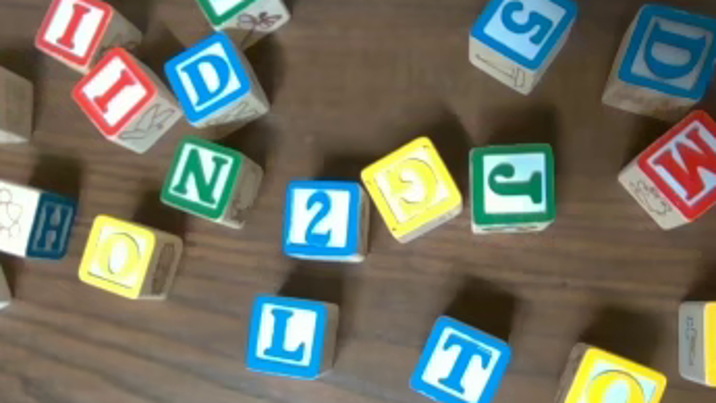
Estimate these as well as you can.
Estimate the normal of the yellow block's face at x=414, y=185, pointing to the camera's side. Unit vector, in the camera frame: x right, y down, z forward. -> x=-0.15, y=-0.18, z=-0.97
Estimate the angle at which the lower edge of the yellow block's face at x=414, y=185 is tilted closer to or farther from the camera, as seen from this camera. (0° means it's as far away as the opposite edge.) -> Closer by 11 degrees
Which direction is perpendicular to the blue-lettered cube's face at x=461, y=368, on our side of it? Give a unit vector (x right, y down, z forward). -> x=-0.16, y=-0.16, z=-0.97
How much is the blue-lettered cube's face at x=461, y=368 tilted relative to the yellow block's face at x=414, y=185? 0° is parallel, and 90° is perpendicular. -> 1 degree
